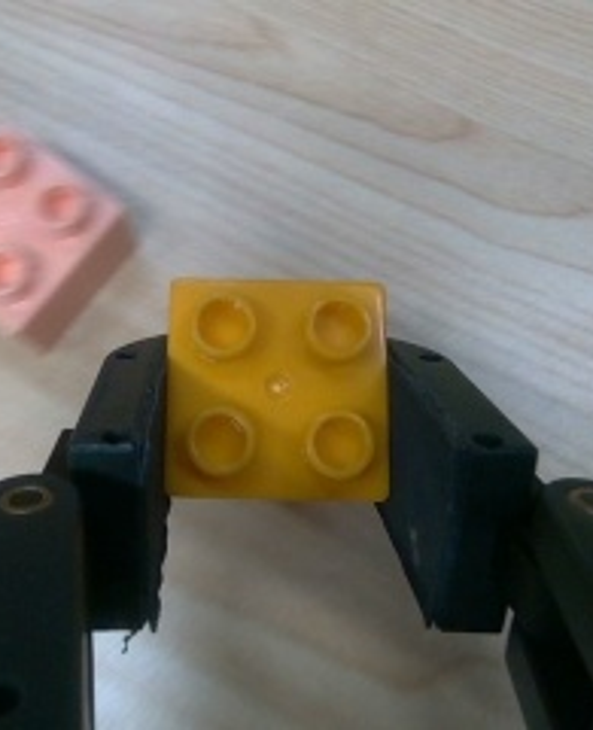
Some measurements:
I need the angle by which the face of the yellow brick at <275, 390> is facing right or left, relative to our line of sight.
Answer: 5 degrees right
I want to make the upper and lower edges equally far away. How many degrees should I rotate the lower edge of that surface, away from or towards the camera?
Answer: 0 degrees
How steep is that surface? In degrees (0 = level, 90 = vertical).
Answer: 9 degrees
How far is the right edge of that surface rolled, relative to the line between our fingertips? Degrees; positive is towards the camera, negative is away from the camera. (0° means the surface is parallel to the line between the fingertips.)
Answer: 2
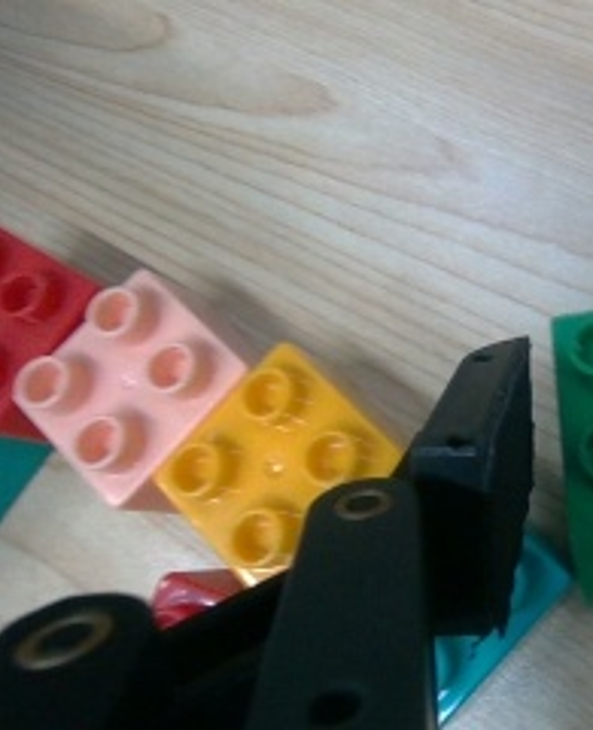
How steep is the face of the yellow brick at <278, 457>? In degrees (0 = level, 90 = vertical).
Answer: 2 degrees
